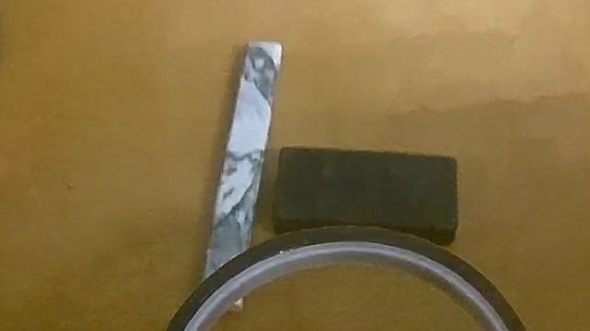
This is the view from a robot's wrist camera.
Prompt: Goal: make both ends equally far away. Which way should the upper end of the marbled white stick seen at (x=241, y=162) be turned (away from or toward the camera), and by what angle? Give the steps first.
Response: Ends: upper (x=263, y=39); lower (x=221, y=285)
Axis, lower to upper (right, down, forward): (0.11, -0.87, 0.49)
Result: turn it 30° toward the camera

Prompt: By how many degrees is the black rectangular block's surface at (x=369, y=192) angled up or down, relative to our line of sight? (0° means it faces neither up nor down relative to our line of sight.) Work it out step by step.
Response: Normal (right, down, forward): (-0.04, -0.48, -0.88)
Result: 27° up

